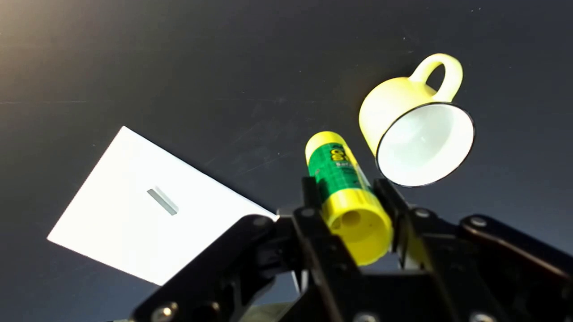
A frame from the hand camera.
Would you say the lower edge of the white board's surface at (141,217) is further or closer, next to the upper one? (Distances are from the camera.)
further

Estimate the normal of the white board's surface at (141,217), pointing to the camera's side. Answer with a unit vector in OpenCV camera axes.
x=0.08, y=0.53, z=-0.84

